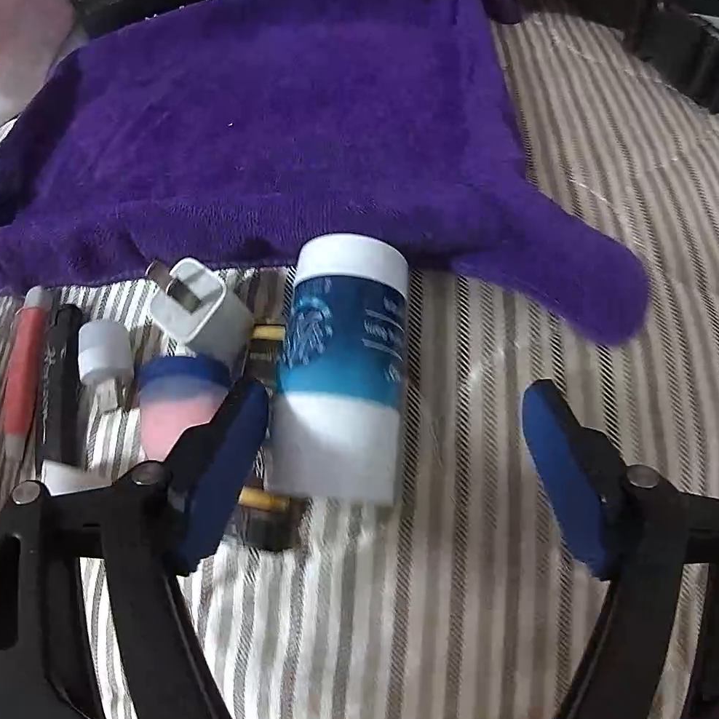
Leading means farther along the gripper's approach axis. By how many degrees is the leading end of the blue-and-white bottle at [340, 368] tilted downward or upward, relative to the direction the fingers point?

48° up

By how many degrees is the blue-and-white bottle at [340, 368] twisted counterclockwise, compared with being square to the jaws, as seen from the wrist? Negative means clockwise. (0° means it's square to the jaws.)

-6

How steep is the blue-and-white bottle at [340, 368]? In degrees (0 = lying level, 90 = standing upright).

3°

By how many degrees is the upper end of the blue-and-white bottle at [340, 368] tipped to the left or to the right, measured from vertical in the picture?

7° right

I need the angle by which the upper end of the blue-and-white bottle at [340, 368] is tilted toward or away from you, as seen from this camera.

15° away

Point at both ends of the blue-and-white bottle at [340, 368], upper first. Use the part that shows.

[358, 234] and [325, 502]

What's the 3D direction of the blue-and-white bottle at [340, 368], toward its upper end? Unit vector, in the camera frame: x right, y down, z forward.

[0.11, -0.96, 0.27]

